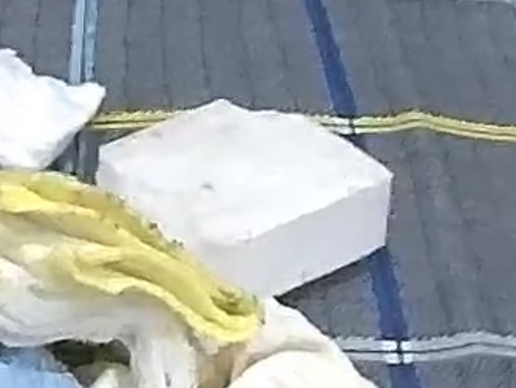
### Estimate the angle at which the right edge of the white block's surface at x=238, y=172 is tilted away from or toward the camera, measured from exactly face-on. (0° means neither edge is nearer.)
1 degree away.

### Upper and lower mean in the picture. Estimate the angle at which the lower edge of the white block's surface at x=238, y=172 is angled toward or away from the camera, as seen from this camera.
55 degrees toward.

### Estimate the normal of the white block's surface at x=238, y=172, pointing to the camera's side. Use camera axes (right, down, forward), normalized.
x=0.02, y=-0.80, z=-0.59

